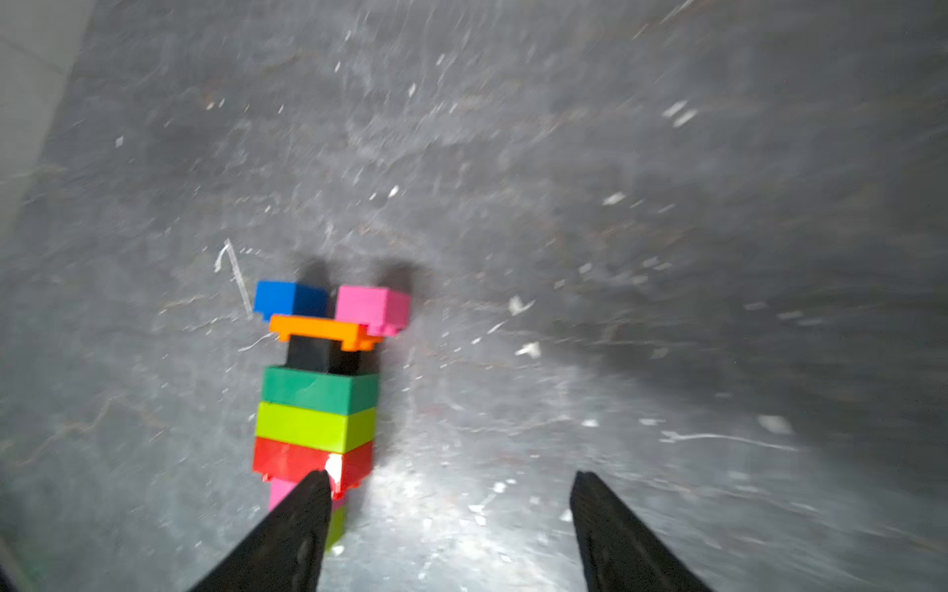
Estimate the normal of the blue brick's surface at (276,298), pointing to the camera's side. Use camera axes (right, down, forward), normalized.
x=-0.22, y=-0.16, z=-0.96
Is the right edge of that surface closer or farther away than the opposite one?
Closer.
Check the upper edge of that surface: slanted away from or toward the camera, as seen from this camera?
Away.
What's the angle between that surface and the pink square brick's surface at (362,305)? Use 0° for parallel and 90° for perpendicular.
1°.
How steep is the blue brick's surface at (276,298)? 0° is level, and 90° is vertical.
3°.
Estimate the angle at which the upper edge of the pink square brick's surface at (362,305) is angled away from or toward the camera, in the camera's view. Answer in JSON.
{"direction": "away", "degrees": 7}
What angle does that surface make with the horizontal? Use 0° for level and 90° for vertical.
2°.
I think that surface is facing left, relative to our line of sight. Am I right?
Yes.
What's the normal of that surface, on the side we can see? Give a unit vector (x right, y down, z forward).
x=-0.23, y=-0.13, z=-0.96
